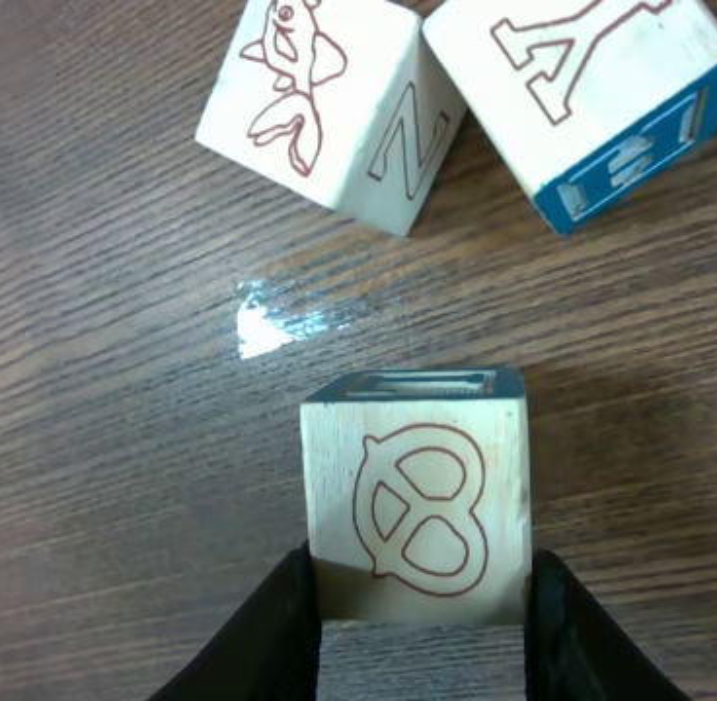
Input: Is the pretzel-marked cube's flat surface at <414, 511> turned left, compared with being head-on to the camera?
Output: yes
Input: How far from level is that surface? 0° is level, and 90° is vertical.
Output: 16 degrees
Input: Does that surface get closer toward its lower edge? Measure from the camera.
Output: no
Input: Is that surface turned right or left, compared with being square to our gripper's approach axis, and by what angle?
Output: 7 degrees left
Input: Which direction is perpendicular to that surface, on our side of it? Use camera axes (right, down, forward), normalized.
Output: (-0.22, 0.15, -0.96)
